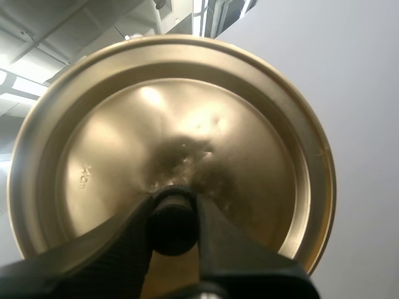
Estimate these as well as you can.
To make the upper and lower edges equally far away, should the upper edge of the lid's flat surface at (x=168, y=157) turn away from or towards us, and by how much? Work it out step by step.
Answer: Normal (right, down, forward): [0.03, 0.05, -1.00]
Result: Turn it away from us by 5°
